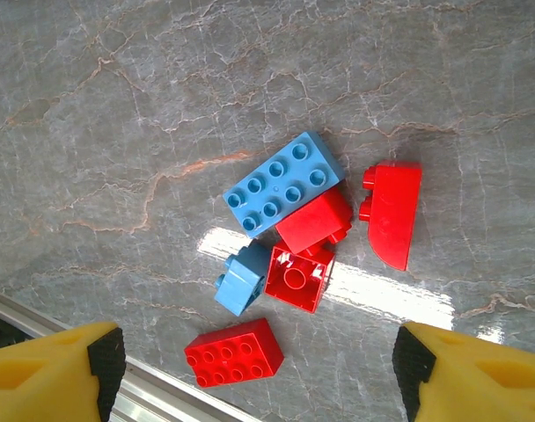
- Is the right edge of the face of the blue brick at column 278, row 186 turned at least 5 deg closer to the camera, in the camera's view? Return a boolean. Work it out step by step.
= Normal (right, down, forward): [-0.40, 0.20, -0.89]
Result: True
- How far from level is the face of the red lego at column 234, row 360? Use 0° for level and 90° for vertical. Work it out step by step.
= Normal (right, down, forward): [-0.38, 0.17, -0.91]
Up: [-0.39, 0.21, -0.90]
Result: 2 deg
